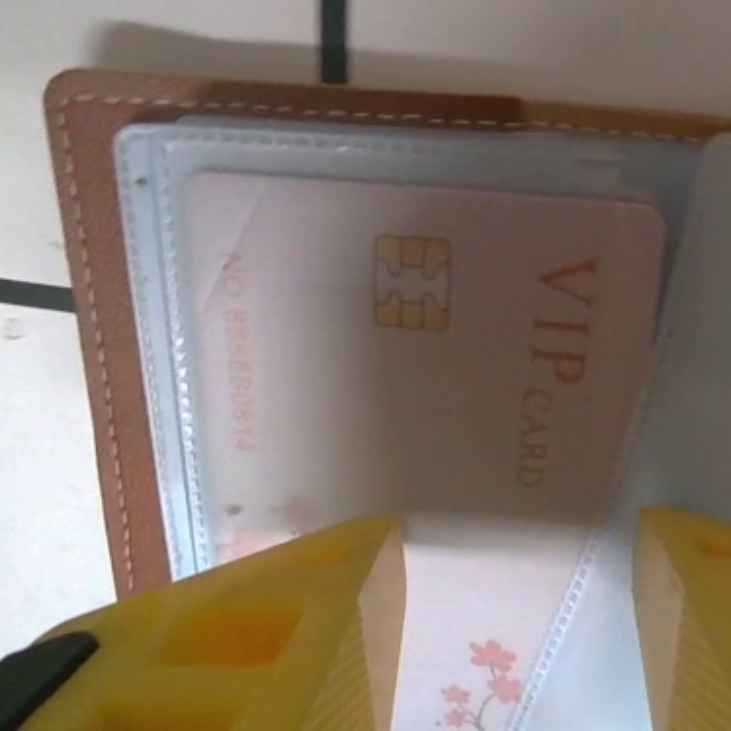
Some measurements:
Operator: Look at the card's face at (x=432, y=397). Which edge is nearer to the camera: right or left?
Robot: Right.
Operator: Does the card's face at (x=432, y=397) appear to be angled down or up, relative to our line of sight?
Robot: Down.
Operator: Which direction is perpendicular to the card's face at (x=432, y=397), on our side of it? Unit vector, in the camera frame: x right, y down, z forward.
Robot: [-0.27, 0.45, -0.85]
